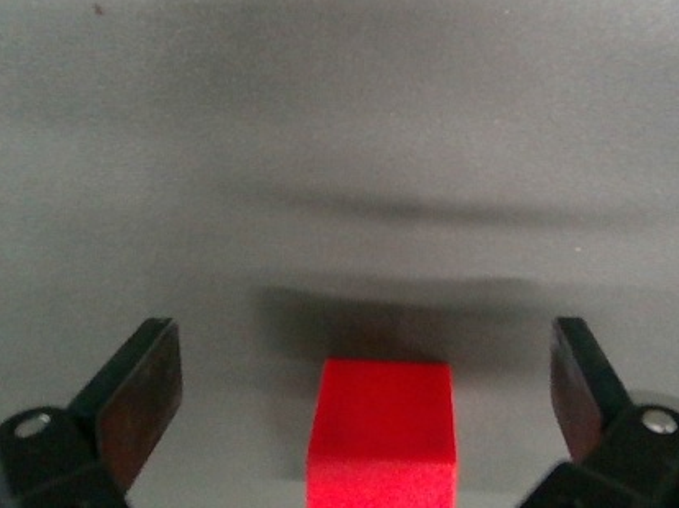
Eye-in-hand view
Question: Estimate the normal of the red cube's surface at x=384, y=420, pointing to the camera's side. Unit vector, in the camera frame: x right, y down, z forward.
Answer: x=0.01, y=-0.90, z=-0.44

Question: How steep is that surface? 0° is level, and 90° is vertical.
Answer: 89°

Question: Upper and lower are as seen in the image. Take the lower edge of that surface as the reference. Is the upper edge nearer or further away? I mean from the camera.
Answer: Further away

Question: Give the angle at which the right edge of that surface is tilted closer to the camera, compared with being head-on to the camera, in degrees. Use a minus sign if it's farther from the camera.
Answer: -3

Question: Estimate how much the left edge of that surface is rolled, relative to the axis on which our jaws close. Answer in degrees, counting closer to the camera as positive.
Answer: 3

